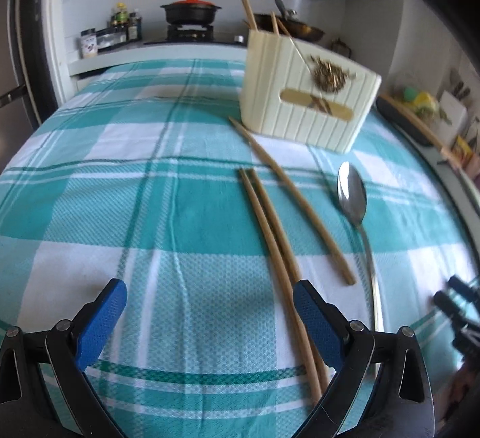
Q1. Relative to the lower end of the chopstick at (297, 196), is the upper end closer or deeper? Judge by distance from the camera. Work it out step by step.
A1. Ends: upper (229, 117); lower (354, 283)
Axis, lower to upper (right, down, forward): [-0.42, -0.77, 0.49]
Result: Deeper.

